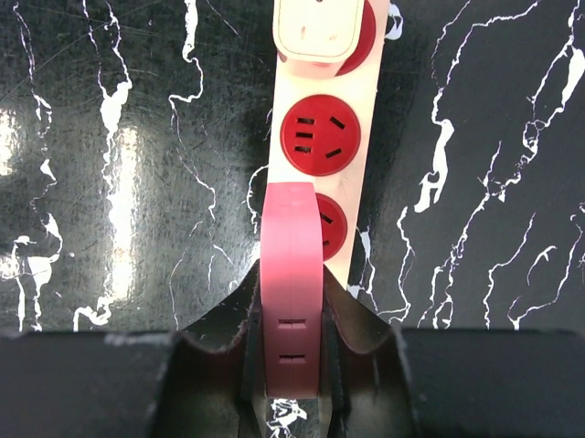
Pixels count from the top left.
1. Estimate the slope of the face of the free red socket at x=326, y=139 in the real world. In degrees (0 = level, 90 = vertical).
2 degrees.
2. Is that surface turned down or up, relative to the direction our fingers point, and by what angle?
Up by 34 degrees.
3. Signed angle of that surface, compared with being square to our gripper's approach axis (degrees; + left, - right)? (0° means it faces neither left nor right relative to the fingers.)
2
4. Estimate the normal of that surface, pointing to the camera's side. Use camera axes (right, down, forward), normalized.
(-0.04, 0.27, -0.96)
